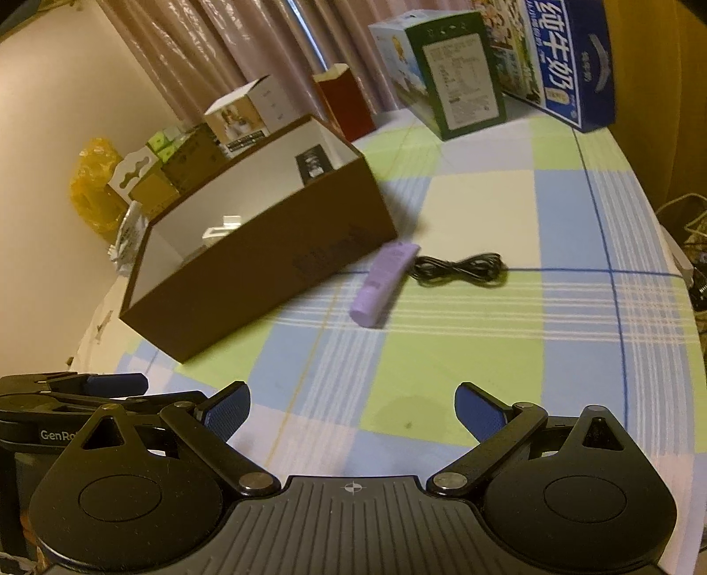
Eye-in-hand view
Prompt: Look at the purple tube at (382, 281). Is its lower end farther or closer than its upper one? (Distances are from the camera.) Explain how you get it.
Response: Ends: lower (357, 324); upper (406, 238)
Axis, upper to lower (right, down, forward): (-0.44, 0.71, -0.56)
Result: closer

